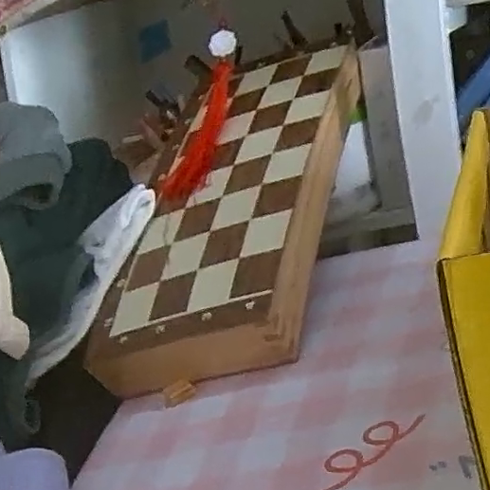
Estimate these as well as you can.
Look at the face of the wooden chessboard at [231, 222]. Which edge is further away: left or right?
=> Left
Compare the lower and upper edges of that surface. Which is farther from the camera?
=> Upper
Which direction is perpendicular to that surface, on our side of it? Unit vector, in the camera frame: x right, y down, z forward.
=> (-0.44, -0.65, -0.62)
